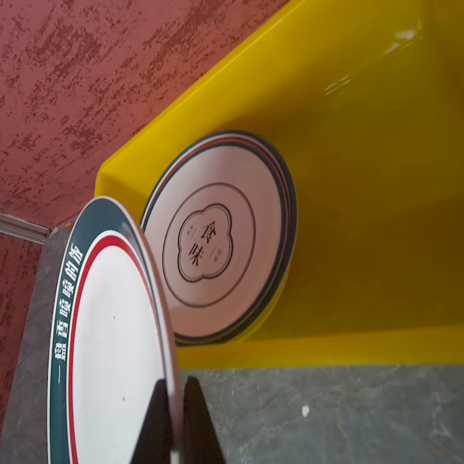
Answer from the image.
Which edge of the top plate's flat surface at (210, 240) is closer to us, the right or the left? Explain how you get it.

Normal (right, down, forward): x=-0.58, y=-0.26, z=-0.77
Result: right

